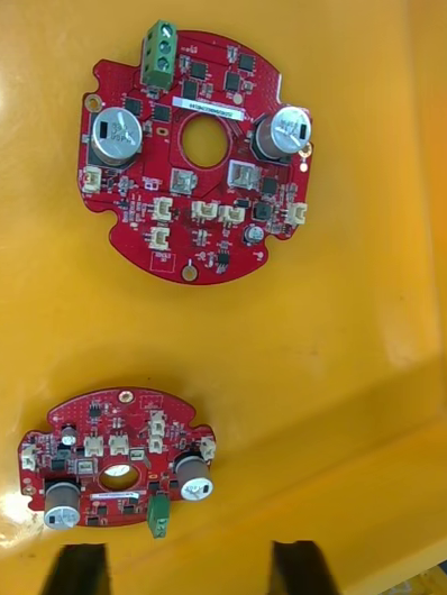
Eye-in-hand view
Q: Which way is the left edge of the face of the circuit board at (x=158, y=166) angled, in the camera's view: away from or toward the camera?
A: toward the camera
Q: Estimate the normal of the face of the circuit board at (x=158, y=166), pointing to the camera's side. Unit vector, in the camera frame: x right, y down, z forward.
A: (0.33, 0.11, -0.94)
